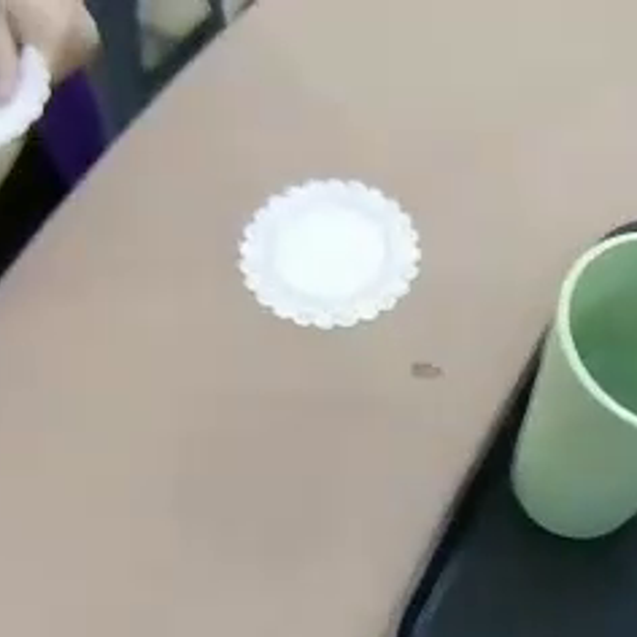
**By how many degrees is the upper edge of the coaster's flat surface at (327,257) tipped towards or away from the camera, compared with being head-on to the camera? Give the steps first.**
Normal (right, down, forward): [0.02, -0.48, -0.88]
Result: 32 deg away.

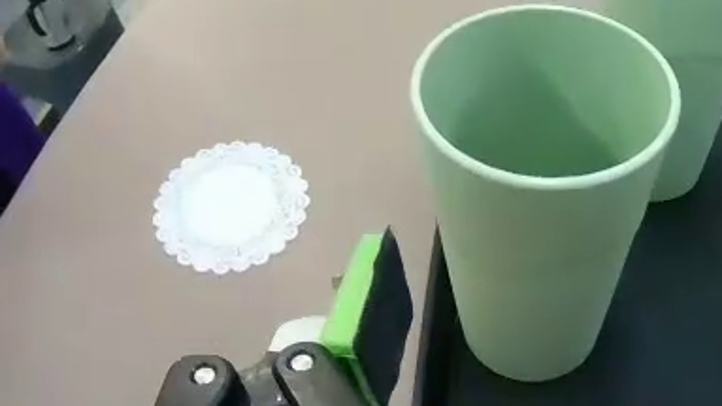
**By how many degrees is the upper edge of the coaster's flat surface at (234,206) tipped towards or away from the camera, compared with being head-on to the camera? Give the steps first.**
Normal (right, down, forward): [-0.12, -0.63, -0.77]
Result: 40 deg away.

